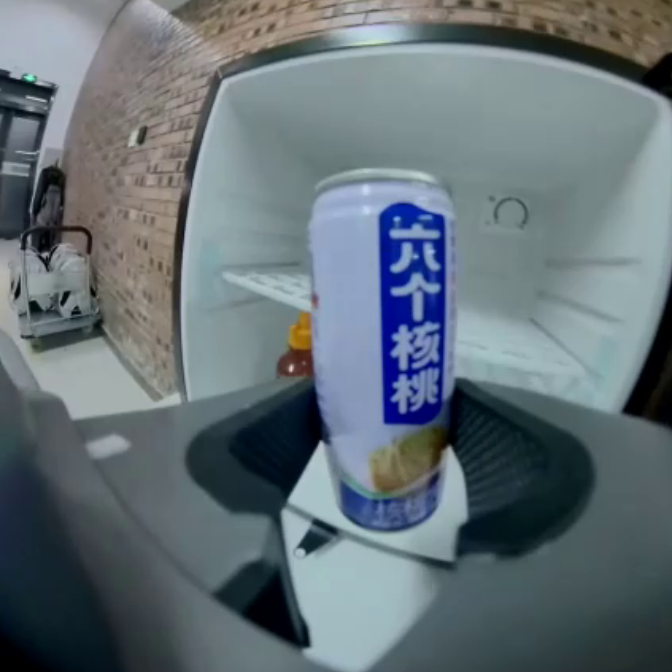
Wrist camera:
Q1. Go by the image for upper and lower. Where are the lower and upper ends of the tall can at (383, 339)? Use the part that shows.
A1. (379, 529) and (386, 169)

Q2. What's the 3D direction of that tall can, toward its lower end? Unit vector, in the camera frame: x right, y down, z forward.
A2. x=0.02, y=0.94, z=0.33

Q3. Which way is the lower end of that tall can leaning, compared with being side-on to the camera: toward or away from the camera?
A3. away

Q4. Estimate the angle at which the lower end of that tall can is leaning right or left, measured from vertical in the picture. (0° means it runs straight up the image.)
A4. left by 1 degree

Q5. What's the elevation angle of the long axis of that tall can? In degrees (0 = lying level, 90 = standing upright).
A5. 79 degrees

